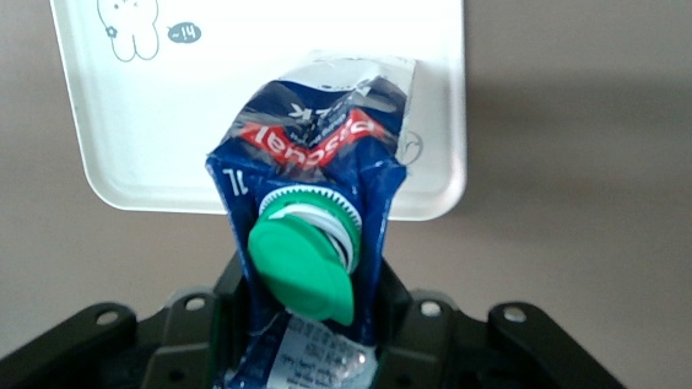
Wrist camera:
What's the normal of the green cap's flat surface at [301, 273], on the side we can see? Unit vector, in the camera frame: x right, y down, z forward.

[-0.38, 0.47, -0.80]

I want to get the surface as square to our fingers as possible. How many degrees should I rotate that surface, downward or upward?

turn it 12 degrees up

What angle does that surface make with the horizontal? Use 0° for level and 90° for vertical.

10 degrees

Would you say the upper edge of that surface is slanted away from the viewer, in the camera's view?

no

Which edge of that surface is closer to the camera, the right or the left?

right

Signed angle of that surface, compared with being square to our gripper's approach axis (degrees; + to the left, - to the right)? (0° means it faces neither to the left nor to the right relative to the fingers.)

23

